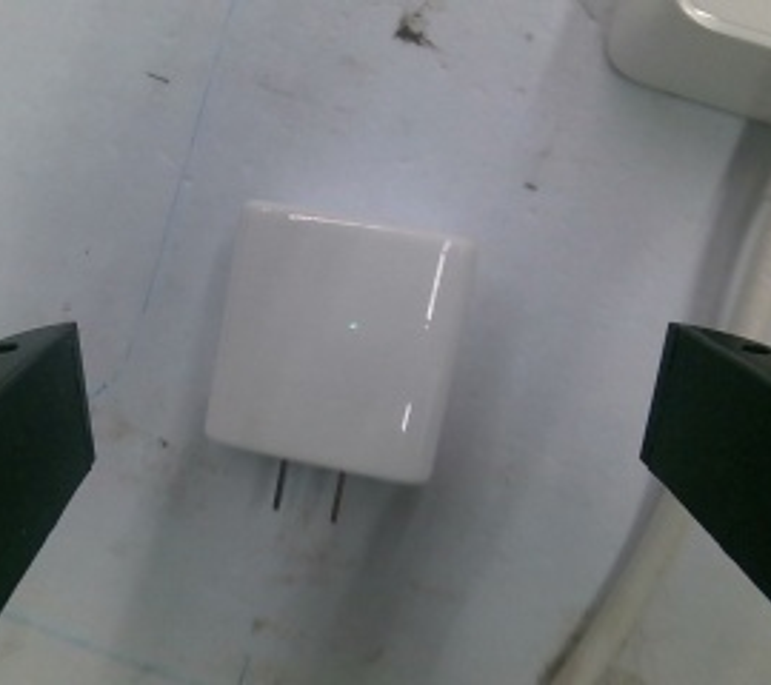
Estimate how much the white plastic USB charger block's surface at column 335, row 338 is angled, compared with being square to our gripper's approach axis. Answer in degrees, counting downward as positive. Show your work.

Normal (right, down, forward): [0.02, 0.09, -1.00]
Fingers: [-0.11, -0.32, 0.94]
Result: -13

